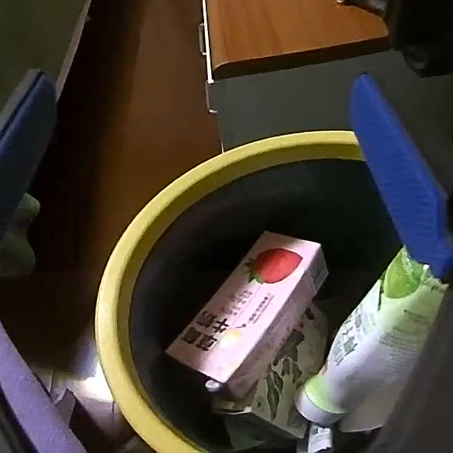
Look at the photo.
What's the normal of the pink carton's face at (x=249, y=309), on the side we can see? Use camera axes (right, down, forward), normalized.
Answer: [-0.19, -0.59, -0.78]
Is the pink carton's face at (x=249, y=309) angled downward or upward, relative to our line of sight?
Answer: up
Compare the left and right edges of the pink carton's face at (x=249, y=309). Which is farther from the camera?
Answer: left
